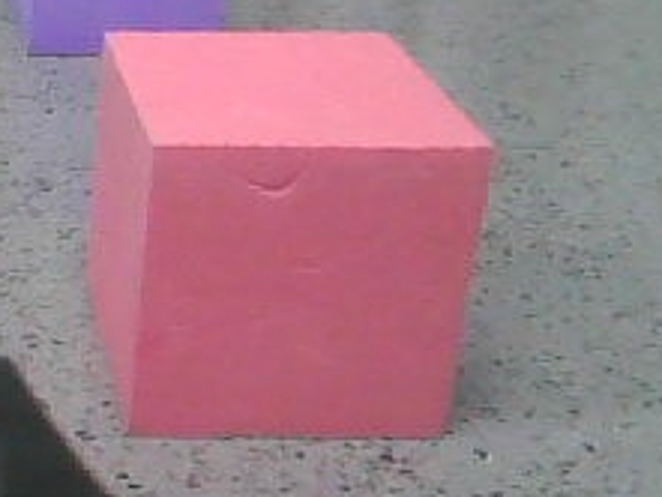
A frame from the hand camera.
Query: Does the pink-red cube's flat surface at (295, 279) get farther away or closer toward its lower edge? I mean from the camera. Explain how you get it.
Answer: Normal (right, down, forward): x=0.24, y=0.48, z=-0.84
Result: Farther away
